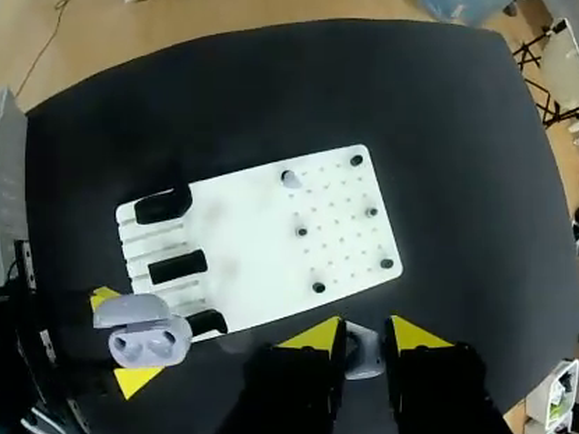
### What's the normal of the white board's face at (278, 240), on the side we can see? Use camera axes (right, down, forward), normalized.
(0.09, -0.11, -0.99)

